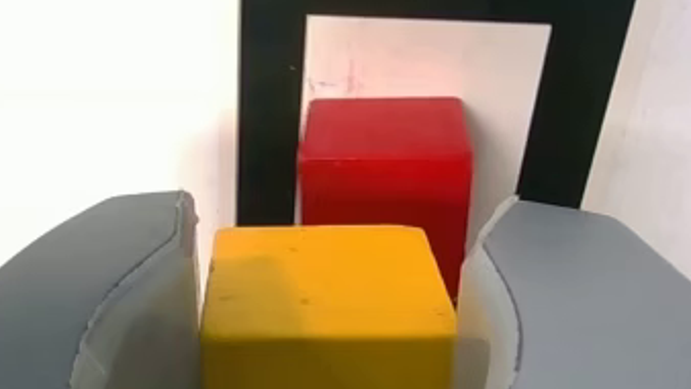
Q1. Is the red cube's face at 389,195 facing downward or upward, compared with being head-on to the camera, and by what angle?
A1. 18° down

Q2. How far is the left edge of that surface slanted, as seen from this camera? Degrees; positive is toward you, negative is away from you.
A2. 3

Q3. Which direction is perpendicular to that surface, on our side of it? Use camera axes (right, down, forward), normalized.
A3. x=0.00, y=0.30, z=-0.95

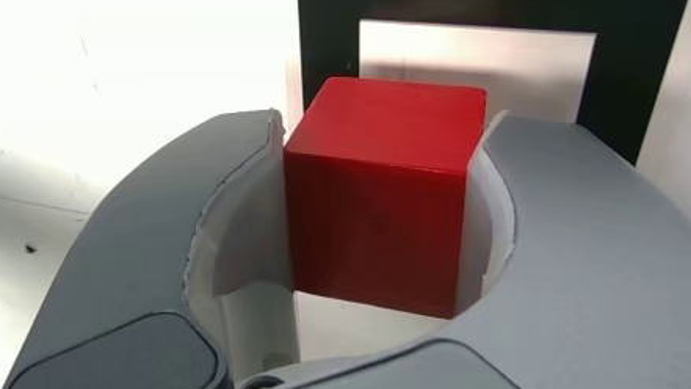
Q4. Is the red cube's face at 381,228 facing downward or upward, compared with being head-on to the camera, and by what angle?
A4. 31° down

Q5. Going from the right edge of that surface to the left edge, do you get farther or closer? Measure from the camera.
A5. farther

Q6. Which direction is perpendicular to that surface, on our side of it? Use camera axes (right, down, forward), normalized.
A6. x=-0.21, y=0.46, z=-0.86

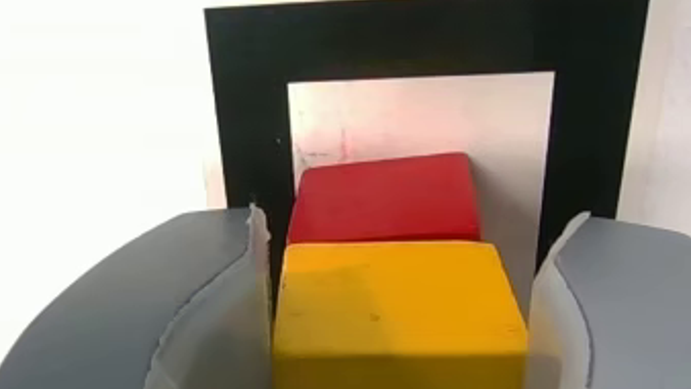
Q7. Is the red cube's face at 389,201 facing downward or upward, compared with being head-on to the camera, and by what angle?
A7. 62° up

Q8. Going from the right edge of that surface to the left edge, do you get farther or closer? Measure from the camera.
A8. farther

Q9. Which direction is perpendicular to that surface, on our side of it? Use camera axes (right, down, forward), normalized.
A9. x=-0.10, y=-0.89, z=-0.45

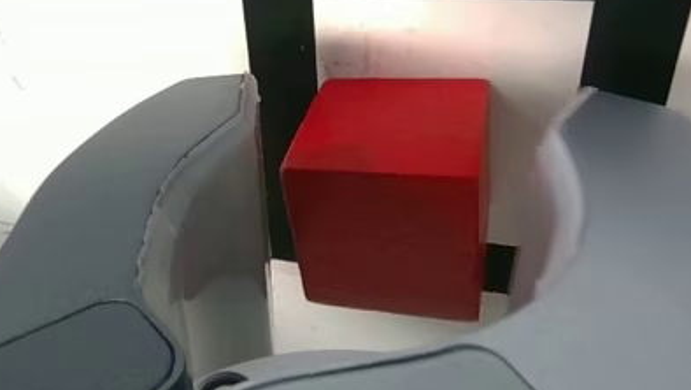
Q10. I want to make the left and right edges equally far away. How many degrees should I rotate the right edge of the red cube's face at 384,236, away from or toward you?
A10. turn it 13° away from me

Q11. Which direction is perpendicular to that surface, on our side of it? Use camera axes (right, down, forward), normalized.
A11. x=-0.22, y=0.57, z=-0.79

